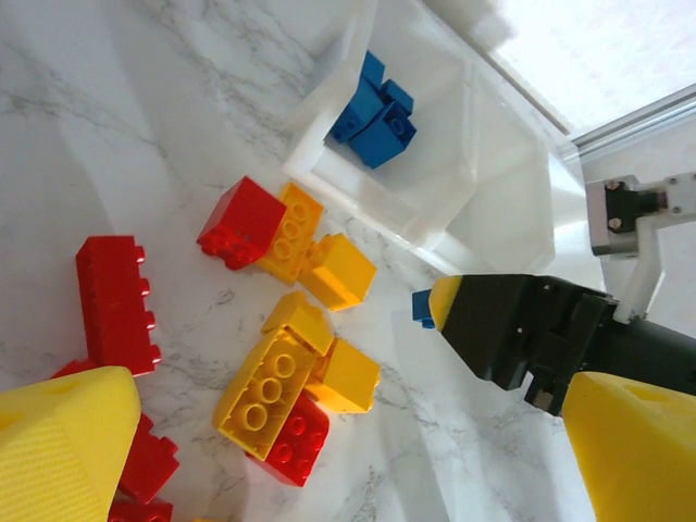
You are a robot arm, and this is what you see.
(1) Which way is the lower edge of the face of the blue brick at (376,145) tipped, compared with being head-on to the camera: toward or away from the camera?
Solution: away from the camera
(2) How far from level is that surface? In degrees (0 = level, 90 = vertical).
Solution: 88 deg
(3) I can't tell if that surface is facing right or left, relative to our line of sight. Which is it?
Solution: left
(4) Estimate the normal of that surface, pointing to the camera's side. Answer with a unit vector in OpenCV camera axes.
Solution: x=-0.37, y=0.73, z=-0.57
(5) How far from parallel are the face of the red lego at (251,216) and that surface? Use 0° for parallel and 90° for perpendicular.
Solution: 88 deg
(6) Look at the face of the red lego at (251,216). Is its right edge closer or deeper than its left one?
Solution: deeper
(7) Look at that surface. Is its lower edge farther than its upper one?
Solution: no
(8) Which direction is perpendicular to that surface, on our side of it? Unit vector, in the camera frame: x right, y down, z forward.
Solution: x=0.65, y=-0.27, z=-0.71
